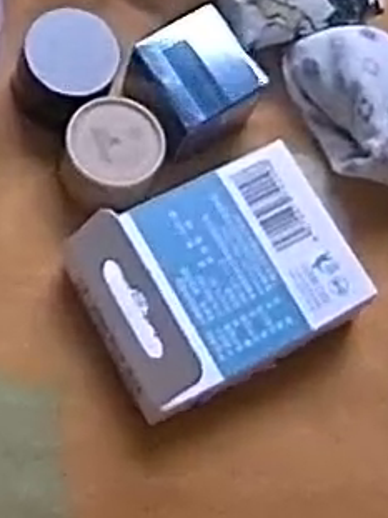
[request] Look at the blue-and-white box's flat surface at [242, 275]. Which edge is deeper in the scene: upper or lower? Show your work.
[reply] Normal (right, down, forward): (0.21, -0.32, -0.92)
Result: The upper edge
